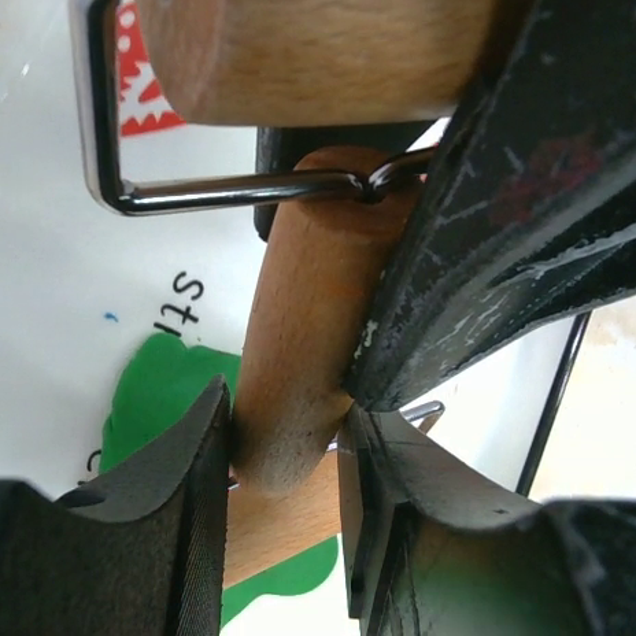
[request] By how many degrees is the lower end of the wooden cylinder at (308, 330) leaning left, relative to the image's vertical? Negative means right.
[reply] 14
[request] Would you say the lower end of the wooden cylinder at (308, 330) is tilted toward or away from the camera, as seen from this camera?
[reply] Away from the camera
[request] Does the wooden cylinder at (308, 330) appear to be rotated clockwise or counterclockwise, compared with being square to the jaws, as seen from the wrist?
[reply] Clockwise
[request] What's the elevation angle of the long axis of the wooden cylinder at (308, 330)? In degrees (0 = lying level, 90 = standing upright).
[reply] 49°
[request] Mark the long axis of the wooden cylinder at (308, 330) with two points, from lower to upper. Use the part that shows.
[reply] (266, 494) and (349, 169)
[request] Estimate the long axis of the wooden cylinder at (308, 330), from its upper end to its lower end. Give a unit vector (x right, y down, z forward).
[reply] [-0.18, 0.66, 0.73]
